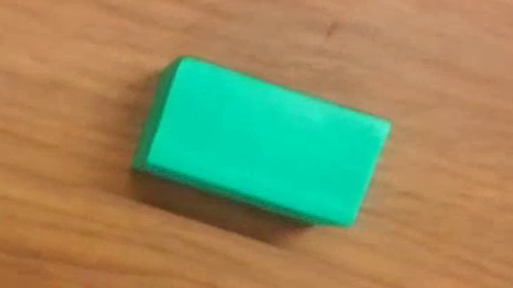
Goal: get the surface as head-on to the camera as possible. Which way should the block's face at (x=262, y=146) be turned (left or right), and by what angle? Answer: Turn it left by 11 degrees.
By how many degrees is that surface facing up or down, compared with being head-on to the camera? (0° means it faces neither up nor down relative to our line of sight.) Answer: Up by 3 degrees.
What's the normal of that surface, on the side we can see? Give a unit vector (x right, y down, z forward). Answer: x=0.19, y=-0.05, z=-0.98
